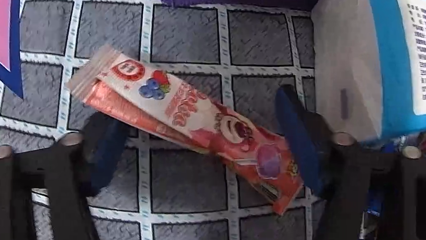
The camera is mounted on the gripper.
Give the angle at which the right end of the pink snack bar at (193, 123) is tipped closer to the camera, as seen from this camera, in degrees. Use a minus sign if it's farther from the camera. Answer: -13
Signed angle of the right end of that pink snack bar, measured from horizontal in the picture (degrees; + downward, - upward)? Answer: 28
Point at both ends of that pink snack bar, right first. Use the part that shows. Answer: (307, 175) and (85, 56)
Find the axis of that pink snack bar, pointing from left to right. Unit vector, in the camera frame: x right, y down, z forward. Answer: [0.85, 0.47, 0.24]
